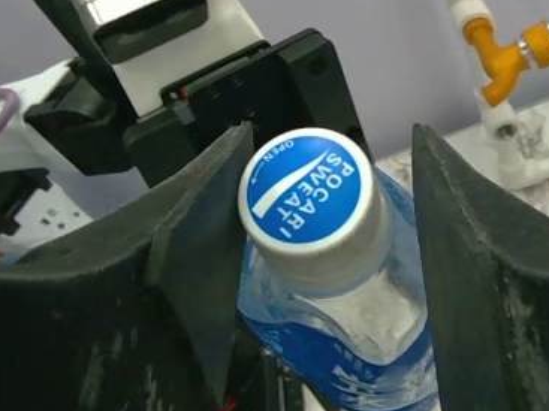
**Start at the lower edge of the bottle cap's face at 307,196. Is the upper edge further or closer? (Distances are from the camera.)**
further

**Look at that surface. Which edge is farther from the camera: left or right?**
left

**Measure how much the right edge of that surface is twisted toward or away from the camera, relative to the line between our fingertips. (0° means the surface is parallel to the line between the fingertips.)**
toward by 11°

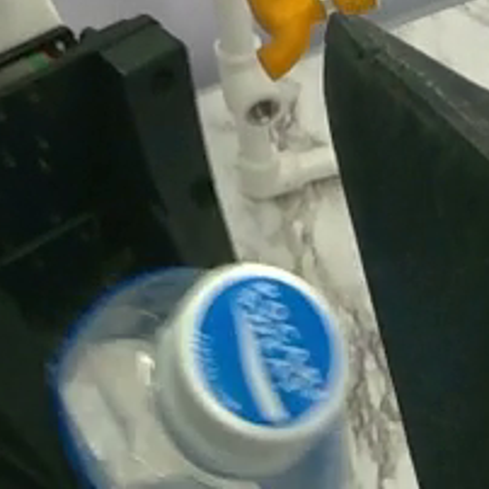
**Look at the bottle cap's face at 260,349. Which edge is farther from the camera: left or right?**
right

